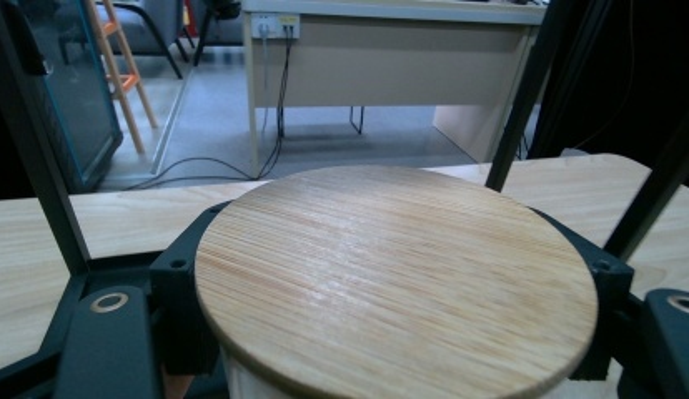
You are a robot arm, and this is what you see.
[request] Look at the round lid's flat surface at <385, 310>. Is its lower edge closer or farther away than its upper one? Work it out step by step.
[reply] Normal (right, down, forward): [0.05, -0.87, -0.50]
Result: closer
